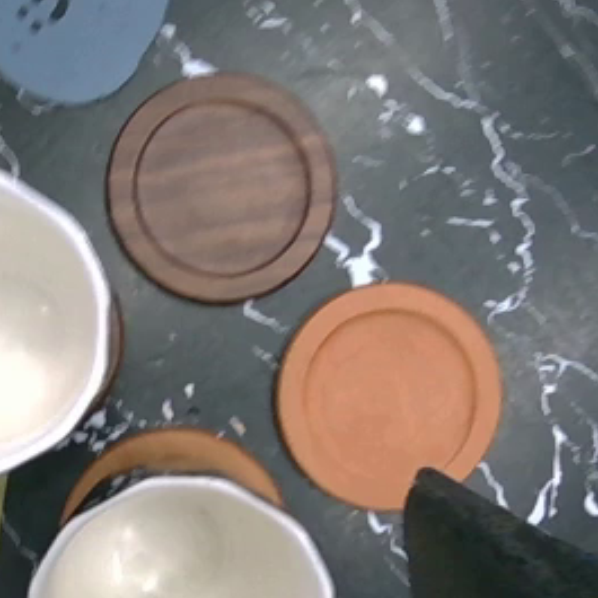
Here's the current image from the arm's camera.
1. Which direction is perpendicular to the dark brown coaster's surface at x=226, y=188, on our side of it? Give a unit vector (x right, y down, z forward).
[0.16, -0.07, -0.98]
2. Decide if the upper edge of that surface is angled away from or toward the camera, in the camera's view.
away
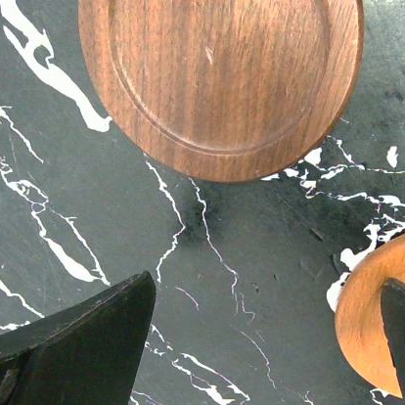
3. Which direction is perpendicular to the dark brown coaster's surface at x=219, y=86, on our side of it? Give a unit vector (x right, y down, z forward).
[-0.28, 0.37, -0.89]
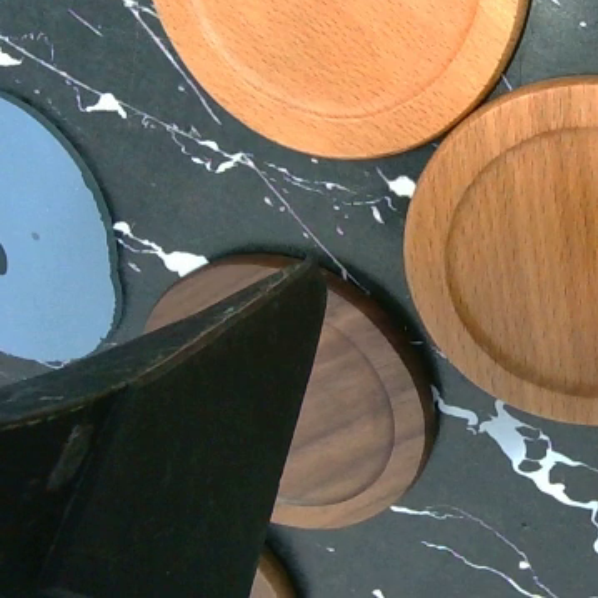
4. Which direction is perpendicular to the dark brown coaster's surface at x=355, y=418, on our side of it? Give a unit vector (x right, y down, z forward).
[-0.47, 0.44, -0.76]
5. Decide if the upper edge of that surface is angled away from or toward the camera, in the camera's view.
toward
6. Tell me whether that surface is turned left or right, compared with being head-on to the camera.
left
